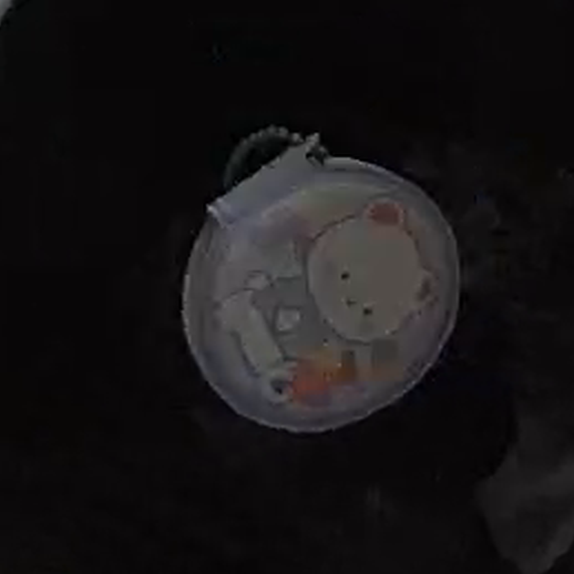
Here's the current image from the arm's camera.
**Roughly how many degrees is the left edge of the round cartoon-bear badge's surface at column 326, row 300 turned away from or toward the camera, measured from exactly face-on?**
toward by 7 degrees

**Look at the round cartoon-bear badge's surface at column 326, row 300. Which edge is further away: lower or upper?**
lower

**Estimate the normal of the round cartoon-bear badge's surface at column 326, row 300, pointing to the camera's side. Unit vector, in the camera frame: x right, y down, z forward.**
(0.09, 0.31, -0.95)

